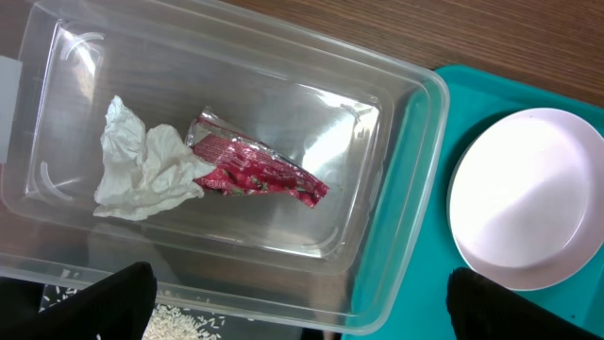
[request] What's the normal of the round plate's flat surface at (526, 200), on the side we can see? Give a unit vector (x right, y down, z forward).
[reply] (0.09, 0.09, -0.99)
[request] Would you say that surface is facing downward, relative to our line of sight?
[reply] Yes
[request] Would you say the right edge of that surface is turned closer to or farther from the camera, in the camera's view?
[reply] Farther
